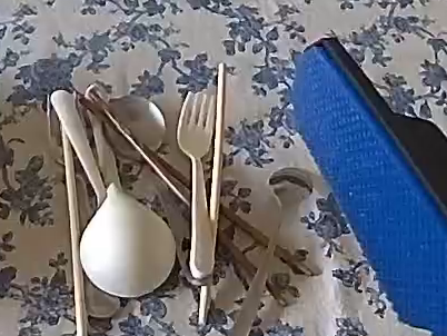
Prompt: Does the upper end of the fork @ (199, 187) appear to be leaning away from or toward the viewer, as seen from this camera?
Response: Away from the viewer.

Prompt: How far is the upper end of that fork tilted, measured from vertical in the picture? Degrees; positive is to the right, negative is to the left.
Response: -3

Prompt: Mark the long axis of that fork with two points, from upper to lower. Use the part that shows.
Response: (193, 90) and (203, 283)

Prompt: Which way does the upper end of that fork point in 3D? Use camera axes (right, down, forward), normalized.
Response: x=-0.08, y=-0.65, z=0.76

